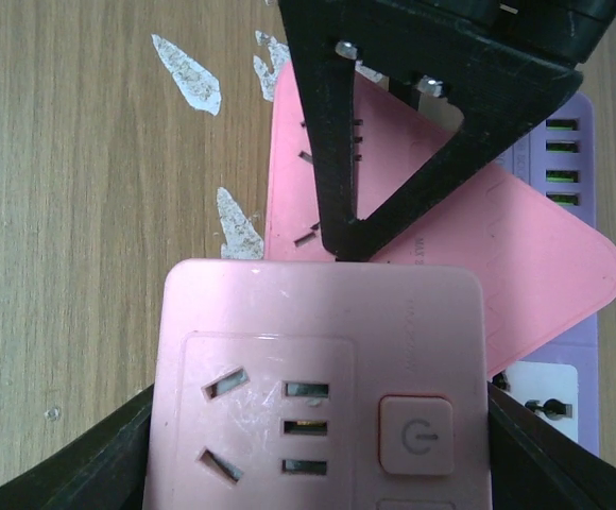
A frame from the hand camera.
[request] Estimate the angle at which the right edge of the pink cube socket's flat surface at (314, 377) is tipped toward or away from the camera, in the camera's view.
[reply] Toward by 3°.
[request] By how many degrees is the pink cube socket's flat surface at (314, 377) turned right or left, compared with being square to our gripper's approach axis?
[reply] Left by 3°.
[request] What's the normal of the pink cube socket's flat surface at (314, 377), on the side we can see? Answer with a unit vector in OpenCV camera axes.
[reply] [-0.06, -0.20, -0.98]
